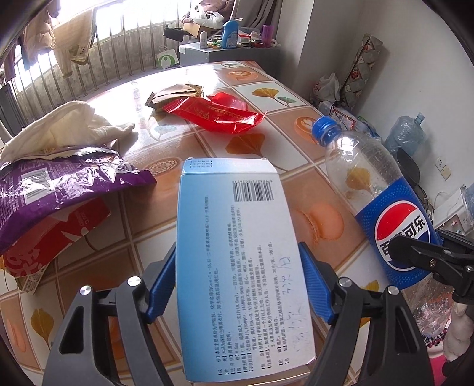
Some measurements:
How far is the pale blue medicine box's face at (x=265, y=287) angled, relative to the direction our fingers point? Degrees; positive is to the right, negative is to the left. 0
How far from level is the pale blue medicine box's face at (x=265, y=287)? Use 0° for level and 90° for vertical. 4 degrees
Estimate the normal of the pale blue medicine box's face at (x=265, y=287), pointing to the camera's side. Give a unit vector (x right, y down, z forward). x=0.01, y=-0.51, z=-0.86
